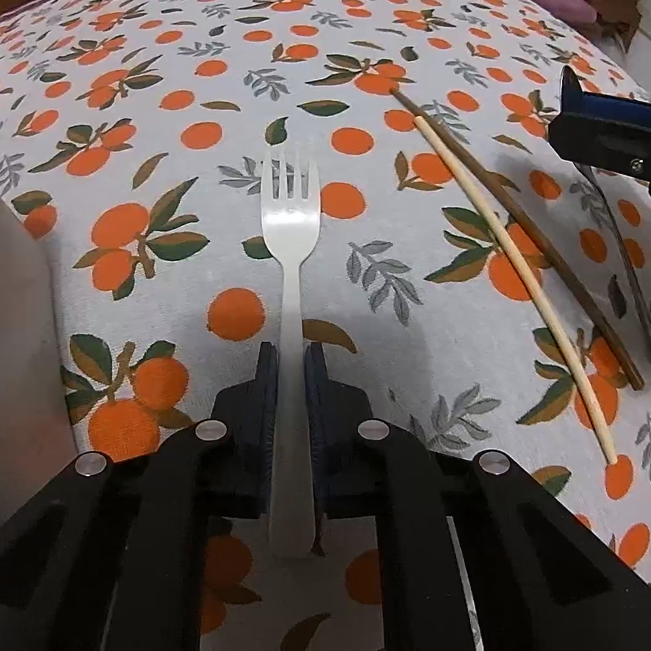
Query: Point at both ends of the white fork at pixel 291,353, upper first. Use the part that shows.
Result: 291,147 and 291,556
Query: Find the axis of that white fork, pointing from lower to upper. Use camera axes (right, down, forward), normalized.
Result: (-0.04, -0.93, 0.38)
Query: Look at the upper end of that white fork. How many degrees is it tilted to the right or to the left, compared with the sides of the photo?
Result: 0 degrees
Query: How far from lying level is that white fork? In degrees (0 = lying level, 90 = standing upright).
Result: 1 degree
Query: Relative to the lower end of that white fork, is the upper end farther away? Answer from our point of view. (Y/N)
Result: Y
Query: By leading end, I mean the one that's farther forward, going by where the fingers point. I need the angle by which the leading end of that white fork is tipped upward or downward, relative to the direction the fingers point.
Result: 42 degrees upward
